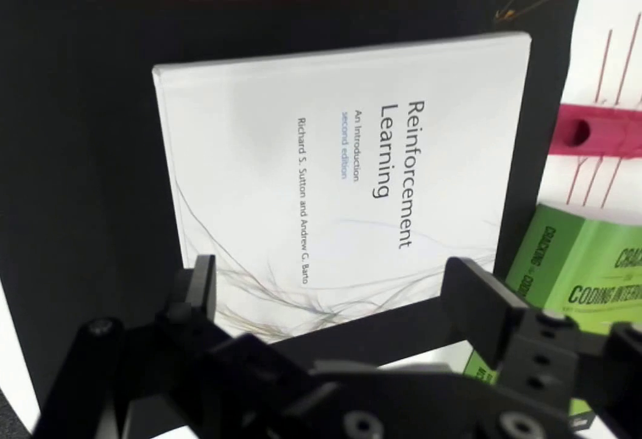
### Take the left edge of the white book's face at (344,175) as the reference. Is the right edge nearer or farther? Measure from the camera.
Farther.

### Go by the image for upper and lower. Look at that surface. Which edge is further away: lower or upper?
Lower.

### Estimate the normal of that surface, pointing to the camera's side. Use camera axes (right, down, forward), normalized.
(0.46, 0.34, -0.82)

